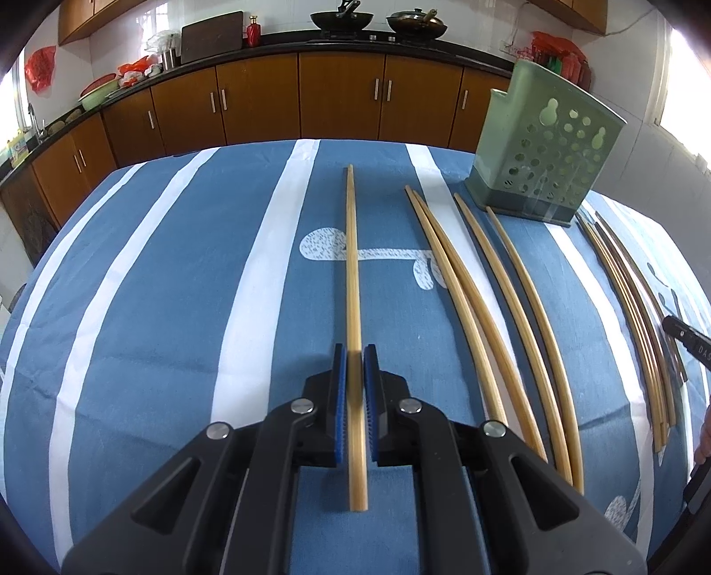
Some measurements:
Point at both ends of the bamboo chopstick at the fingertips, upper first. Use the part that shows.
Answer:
column 350, row 164 and column 358, row 511
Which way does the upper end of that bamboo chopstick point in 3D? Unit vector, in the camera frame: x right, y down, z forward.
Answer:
[-0.02, -0.77, 0.63]
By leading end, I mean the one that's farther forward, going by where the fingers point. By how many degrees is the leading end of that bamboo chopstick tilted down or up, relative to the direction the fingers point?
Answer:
up by 35 deg
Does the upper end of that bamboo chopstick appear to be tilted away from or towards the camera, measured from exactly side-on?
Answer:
away from the camera
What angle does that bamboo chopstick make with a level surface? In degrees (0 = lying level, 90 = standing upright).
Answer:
1 deg
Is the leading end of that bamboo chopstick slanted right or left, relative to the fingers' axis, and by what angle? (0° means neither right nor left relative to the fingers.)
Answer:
left by 1 deg
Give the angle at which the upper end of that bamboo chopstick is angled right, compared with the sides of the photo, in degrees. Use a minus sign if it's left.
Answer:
-1
